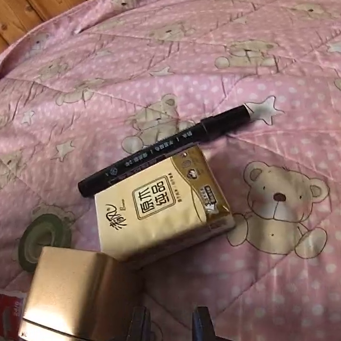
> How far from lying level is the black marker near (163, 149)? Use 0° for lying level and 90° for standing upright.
0 deg.
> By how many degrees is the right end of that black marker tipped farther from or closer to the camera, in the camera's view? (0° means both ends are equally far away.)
4 deg closer.
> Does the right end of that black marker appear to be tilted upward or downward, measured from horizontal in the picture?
Up.
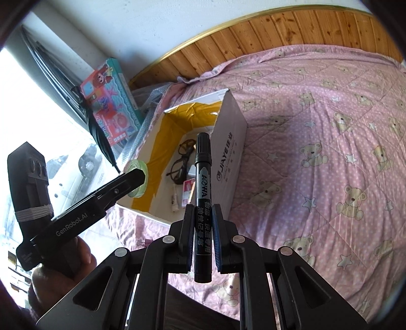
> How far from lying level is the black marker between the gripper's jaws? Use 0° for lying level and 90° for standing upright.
1 deg.
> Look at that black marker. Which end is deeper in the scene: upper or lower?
Upper.
